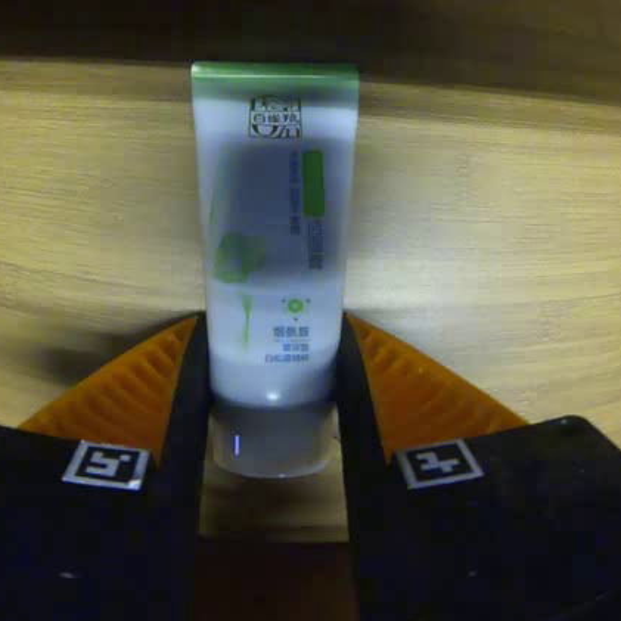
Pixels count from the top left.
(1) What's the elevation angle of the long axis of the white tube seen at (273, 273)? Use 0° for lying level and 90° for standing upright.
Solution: 12 degrees
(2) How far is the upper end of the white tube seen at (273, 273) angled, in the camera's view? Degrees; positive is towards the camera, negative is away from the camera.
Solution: 28
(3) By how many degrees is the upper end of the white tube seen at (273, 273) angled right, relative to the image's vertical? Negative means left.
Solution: 3
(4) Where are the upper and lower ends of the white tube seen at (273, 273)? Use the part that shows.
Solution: (283, 63) and (263, 480)
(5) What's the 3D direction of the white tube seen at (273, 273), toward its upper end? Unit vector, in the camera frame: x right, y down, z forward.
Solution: [0.06, -0.89, -0.44]
